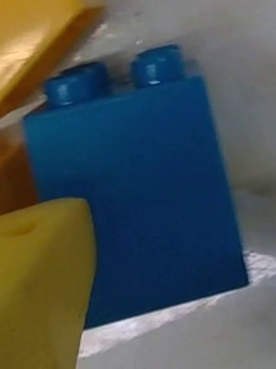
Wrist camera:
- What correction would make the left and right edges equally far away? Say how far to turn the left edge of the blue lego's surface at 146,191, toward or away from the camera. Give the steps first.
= Normal (right, down, forward): [-0.06, 0.31, -0.95]
Result: Turn it toward the camera by 3 degrees
